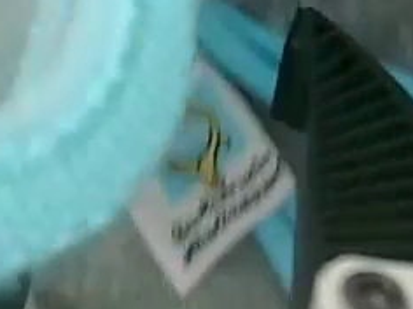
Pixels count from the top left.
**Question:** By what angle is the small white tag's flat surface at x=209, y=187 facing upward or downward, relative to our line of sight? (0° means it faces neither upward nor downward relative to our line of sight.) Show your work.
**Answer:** Normal (right, down, forward): (0.10, 0.19, -0.98)
Result: down by 13°

